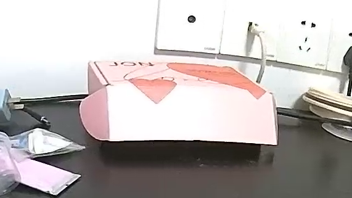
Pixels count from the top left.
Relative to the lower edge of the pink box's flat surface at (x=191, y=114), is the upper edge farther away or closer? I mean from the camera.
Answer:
farther away
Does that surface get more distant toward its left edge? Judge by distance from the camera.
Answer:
no
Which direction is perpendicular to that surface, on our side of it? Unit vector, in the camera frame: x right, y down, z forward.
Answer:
(0.29, -0.29, -0.91)
